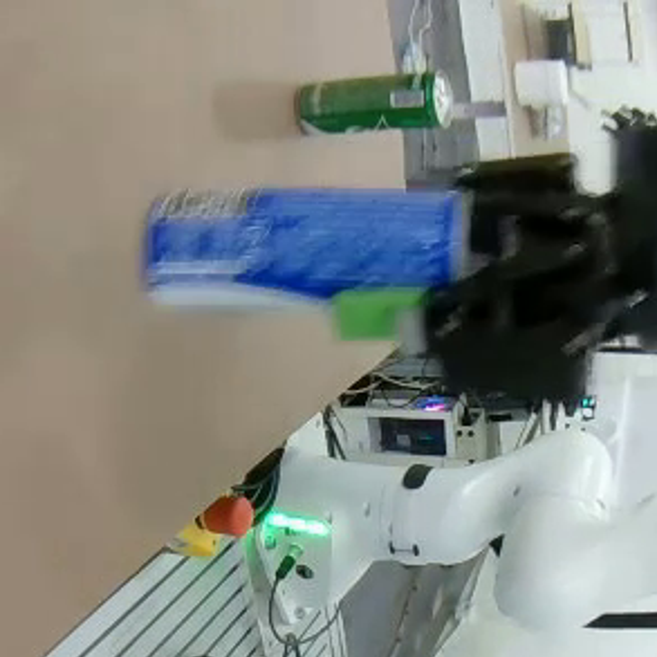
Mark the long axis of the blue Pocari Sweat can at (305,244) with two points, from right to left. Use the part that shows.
(467,232) and (144,264)

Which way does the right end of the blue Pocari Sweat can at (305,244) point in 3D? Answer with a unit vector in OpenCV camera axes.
x=0.99, y=-0.08, z=-0.15

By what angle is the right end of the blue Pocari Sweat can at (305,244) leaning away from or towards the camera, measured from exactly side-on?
10 degrees towards the camera.

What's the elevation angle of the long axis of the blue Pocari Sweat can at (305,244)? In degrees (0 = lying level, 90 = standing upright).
73 degrees.

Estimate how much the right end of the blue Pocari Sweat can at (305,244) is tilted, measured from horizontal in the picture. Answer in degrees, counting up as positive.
6

